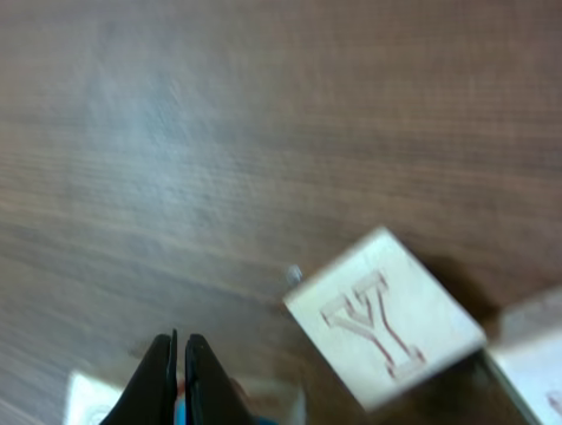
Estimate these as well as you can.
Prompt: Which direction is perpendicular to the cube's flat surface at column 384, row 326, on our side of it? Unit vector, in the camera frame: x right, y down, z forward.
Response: (-0.21, -0.10, -0.97)

